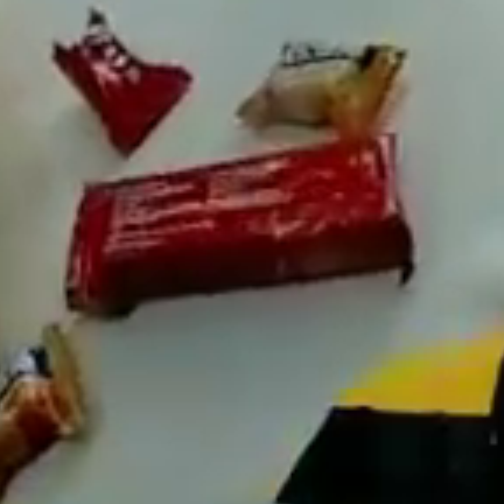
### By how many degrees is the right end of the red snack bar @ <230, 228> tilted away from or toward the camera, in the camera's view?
Toward by 25°

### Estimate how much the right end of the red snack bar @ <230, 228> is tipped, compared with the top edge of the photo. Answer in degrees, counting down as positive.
-9

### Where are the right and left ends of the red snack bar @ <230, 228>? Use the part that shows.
<407, 198> and <56, 251>

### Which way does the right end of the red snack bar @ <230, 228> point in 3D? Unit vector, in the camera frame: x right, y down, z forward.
x=0.91, y=-0.16, z=-0.37

